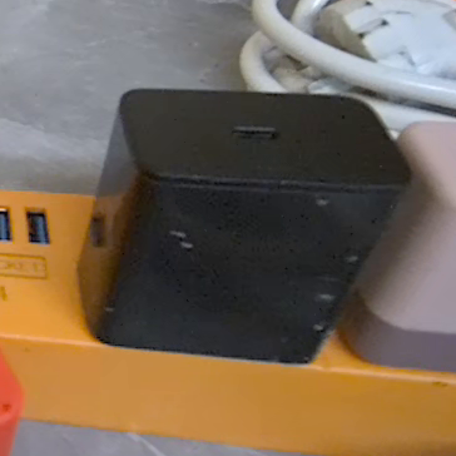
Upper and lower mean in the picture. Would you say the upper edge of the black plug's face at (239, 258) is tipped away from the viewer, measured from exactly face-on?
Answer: no
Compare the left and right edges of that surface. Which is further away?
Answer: the right edge
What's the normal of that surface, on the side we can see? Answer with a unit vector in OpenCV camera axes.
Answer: [0.21, 0.68, -0.70]
